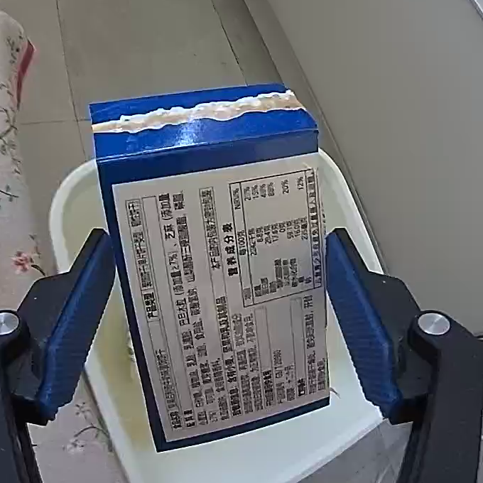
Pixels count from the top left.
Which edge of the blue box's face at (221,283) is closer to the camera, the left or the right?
left
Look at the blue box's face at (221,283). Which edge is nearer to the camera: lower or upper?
upper
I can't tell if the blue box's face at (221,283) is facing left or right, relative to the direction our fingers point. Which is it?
right
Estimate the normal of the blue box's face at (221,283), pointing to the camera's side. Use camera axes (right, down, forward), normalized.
[0.32, 0.25, -0.91]
